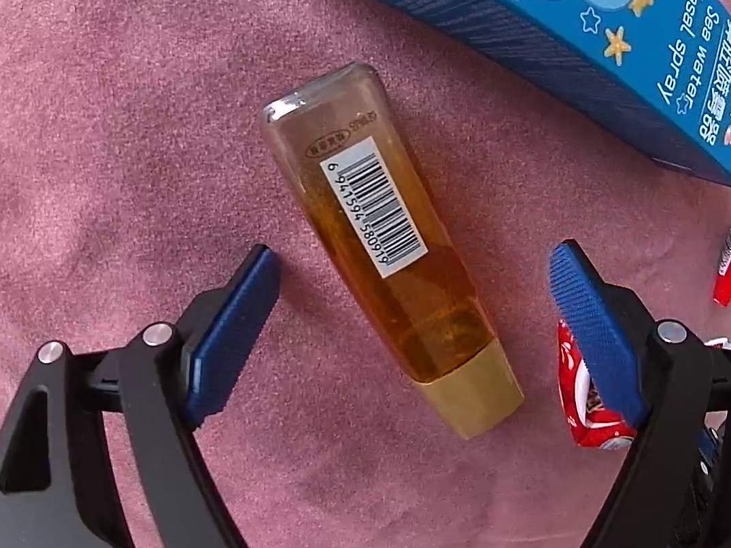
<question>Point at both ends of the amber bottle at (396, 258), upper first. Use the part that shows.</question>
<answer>(313, 80) and (487, 430)</answer>
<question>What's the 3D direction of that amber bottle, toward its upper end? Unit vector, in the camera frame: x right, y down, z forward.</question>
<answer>[-0.41, -0.78, -0.47]</answer>
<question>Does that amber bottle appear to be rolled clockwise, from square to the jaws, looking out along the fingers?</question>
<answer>Nope.</answer>
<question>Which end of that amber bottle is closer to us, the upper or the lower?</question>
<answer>The upper end.</answer>
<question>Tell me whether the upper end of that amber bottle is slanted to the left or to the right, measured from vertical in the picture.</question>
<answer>Left.</answer>
